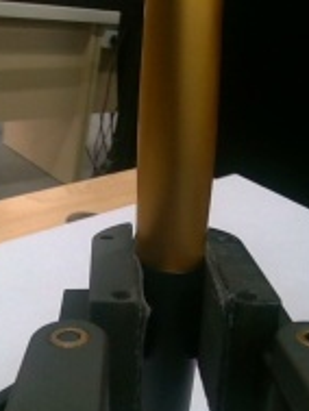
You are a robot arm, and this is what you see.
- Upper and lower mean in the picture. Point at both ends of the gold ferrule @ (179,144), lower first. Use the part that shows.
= (172,272) and (187,0)
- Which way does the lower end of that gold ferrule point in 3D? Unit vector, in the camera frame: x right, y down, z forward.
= [-0.04, 0.98, 0.20]
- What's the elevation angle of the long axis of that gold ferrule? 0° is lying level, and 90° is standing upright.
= 74°
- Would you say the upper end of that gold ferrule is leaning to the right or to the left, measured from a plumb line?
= to the left
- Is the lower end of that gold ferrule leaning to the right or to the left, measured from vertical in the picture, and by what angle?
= 3° to the left
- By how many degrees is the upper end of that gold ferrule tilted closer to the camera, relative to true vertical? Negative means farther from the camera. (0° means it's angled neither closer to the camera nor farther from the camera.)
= -13
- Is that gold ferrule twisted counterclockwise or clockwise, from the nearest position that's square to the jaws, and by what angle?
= 1° clockwise
